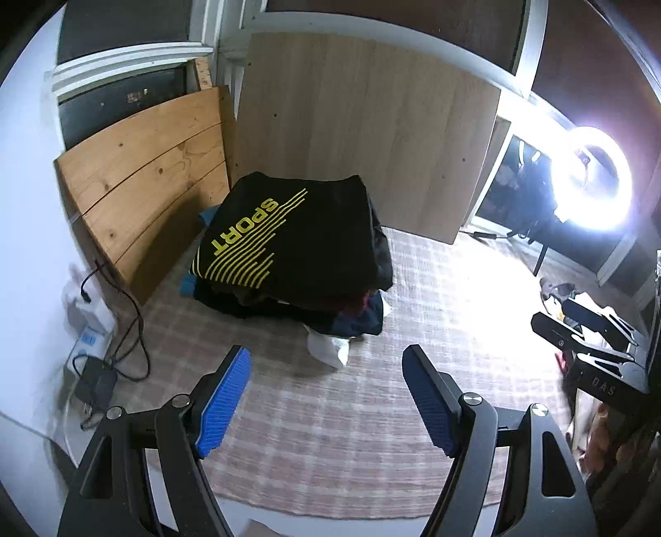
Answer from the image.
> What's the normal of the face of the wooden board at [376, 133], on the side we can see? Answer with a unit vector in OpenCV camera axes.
[-0.10, 0.53, -0.84]
